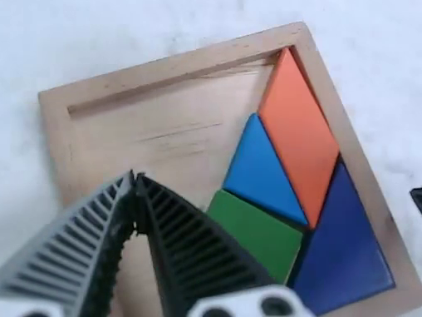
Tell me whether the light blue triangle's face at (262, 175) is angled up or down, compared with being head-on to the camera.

up

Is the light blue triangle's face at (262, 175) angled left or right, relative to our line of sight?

right

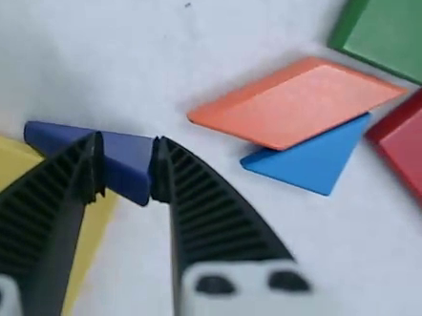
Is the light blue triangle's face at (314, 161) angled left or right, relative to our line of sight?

right

